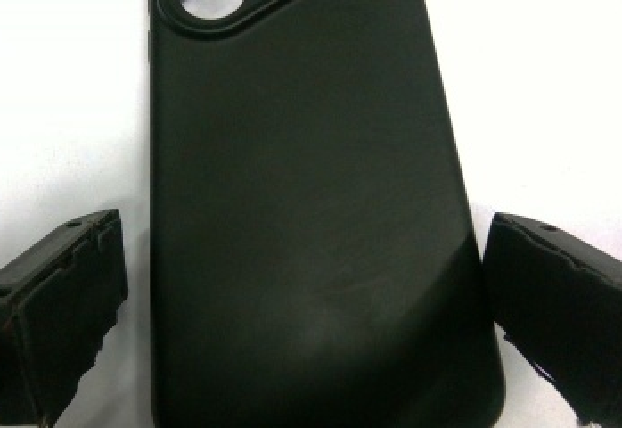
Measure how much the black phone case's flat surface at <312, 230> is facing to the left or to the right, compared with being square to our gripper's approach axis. right by 1 degree
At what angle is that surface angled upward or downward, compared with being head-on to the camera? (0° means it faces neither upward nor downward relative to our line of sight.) up by 8 degrees
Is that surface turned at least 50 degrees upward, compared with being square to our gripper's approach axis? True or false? false
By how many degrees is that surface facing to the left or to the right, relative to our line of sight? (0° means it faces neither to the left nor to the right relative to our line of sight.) right by 8 degrees
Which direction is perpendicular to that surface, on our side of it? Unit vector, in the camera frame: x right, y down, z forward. x=0.13, y=-0.18, z=-0.97
